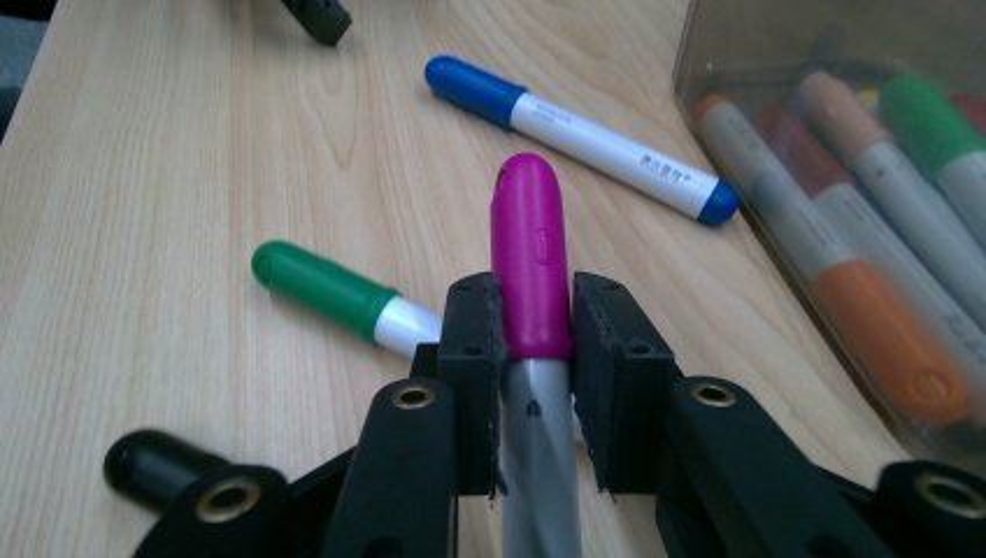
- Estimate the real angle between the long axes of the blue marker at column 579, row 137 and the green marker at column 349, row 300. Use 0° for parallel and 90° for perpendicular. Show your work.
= Ends: right column 735, row 211; left column 426, row 66
Axis, left to right (right, down, forward): [0.82, 0.49, -0.30]
Other ends: right column 437, row 343; left column 254, row 253
Other axis, left to right: [0.89, 0.40, -0.20]
Result: 9 deg.
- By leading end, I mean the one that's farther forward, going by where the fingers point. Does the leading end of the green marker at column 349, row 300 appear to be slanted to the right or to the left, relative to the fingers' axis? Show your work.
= Ends: left column 254, row 253; right column 437, row 343
Axis, right to left (right, down, forward): [-0.89, -0.40, 0.20]
Fingers: [-0.01, -0.31, 0.95]
Result: To the left.
